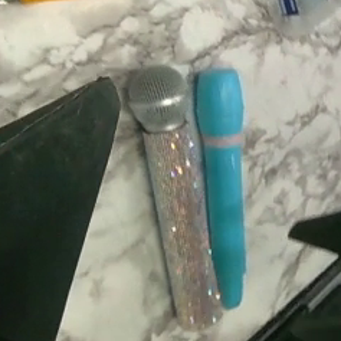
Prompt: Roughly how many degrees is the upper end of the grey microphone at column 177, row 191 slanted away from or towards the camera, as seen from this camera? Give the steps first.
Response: Ends: upper column 156, row 65; lower column 200, row 329
Axis, lower to upper (right, down, forward): [-0.18, -0.90, -0.40]
Result: towards by 27°

